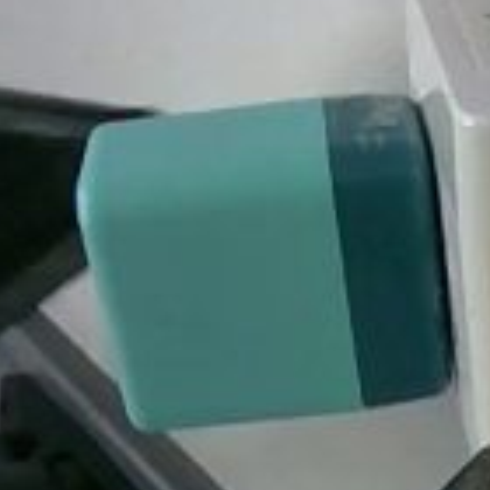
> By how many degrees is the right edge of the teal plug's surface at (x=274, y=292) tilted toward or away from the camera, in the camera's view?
7 deg toward the camera
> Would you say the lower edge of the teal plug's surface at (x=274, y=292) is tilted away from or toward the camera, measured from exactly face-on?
away from the camera
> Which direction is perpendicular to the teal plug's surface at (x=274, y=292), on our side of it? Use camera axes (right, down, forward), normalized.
x=-0.13, y=0.31, z=-0.94
